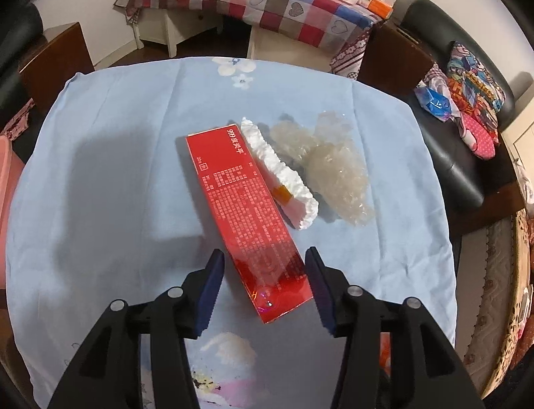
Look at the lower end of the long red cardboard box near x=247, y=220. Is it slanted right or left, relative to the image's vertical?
right
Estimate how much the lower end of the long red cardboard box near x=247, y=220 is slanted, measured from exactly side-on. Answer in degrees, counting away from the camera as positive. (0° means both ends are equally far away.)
-12
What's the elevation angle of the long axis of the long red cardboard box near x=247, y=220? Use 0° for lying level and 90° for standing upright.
1°
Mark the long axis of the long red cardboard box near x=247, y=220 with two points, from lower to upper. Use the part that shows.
x=292, y=311 and x=207, y=127
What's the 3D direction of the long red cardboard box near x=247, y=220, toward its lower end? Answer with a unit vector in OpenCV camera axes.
(0.43, 0.88, -0.19)
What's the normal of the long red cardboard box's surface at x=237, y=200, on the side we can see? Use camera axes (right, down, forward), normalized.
(0.18, -0.31, -0.94)
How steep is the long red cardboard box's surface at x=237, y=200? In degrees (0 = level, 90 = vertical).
1°
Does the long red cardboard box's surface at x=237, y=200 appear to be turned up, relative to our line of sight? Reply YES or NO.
YES
